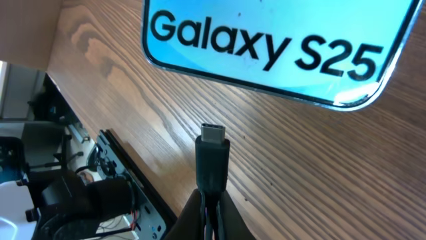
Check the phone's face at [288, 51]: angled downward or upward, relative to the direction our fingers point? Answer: Up.
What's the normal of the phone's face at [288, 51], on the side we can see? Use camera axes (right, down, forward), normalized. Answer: x=-0.28, y=0.25, z=-0.93
